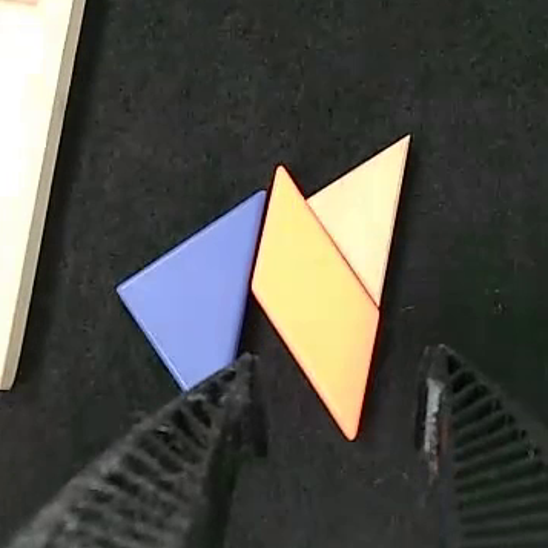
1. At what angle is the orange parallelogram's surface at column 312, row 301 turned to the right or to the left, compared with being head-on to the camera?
Right by 3°.
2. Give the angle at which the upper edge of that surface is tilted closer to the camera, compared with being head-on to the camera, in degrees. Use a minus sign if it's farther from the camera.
-5
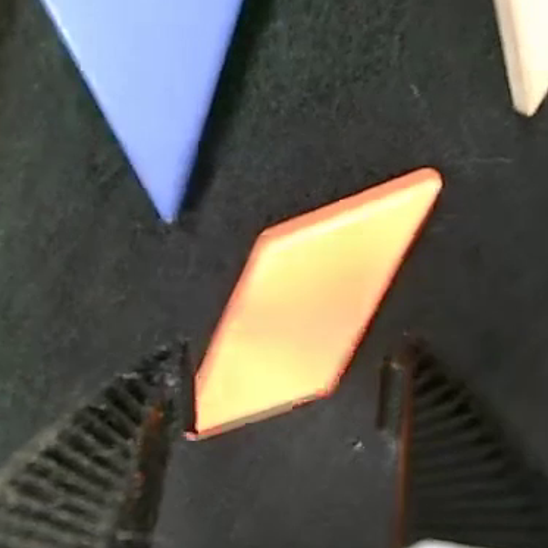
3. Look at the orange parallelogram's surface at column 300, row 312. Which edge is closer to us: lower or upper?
Upper.
